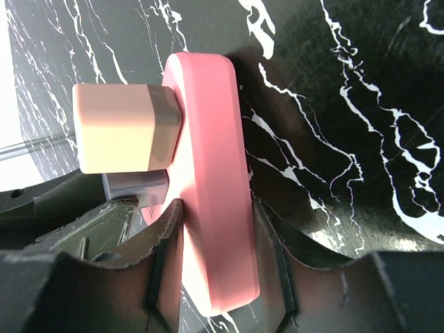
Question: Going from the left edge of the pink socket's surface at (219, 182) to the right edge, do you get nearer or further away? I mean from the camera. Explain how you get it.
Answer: Normal (right, down, forward): x=0.26, y=-0.01, z=-0.97
Result: Further away

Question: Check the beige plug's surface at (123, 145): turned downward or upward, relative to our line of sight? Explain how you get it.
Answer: Normal (right, down, forward): x=0.32, y=0.74, z=-0.59
Result: Downward

